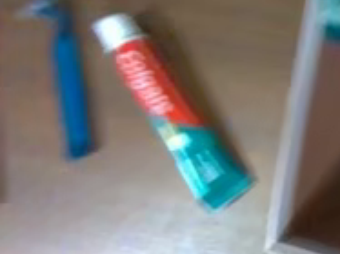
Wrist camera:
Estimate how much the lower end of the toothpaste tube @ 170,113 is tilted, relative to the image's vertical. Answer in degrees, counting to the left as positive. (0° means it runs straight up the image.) -32
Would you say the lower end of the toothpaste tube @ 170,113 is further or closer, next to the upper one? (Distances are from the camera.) closer
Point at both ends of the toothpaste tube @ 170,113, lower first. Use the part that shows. 227,203 and 108,15
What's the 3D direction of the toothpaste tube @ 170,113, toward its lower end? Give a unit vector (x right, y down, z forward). (0.47, 0.85, -0.23)
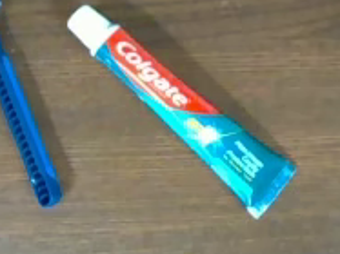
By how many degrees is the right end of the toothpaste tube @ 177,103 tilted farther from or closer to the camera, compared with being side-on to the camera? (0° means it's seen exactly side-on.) farther from the camera by 1°
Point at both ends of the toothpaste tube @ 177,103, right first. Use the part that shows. 278,193 and 74,12
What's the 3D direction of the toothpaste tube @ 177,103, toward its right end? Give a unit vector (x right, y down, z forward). (0.75, 0.66, 0.03)
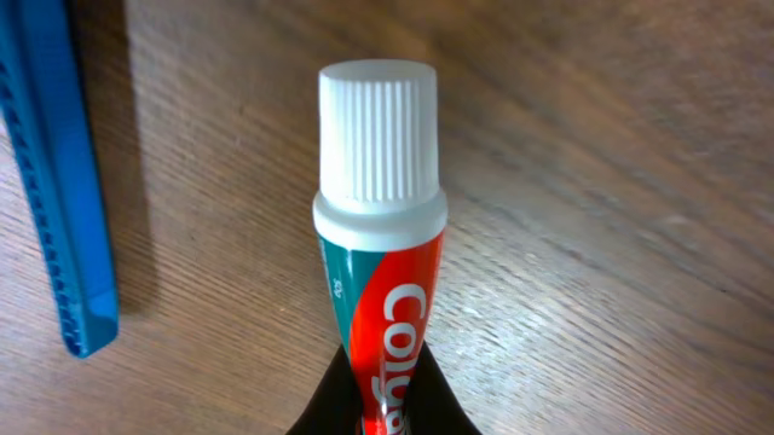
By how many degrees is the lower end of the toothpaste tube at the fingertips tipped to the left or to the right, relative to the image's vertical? to the right by 2°
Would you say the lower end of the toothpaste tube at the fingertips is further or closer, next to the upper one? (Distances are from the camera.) further
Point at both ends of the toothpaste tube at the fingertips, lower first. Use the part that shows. 387,434 and 373,60
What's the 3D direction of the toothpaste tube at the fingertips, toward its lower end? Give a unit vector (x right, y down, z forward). (0.02, 0.88, 0.47)
